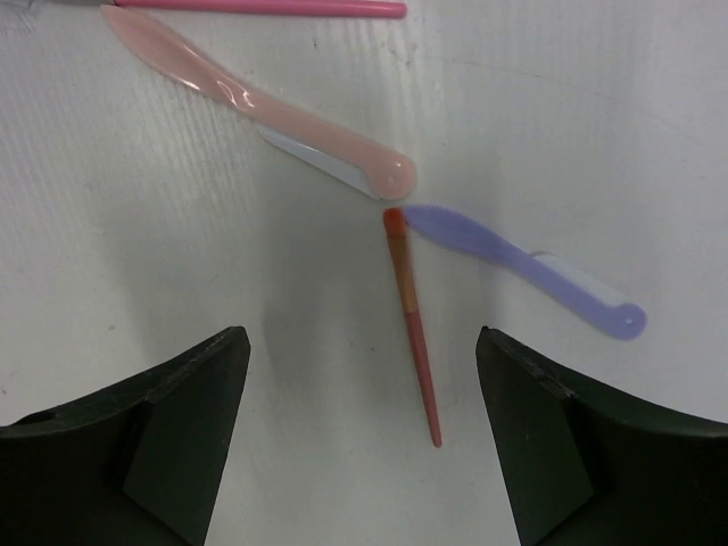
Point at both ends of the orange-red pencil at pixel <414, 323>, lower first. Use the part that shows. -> <438, 446> and <390, 208>
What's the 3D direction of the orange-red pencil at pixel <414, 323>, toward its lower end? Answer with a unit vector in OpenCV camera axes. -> [0.22, 0.90, 0.37]
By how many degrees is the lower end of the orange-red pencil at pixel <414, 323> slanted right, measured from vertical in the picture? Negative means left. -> 11
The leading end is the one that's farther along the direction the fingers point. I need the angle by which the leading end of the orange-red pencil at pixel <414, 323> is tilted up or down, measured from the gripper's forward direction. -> Up by 63°
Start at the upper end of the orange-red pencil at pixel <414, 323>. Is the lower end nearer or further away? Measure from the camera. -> Further away
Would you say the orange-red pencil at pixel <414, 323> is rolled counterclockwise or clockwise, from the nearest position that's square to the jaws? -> Counterclockwise
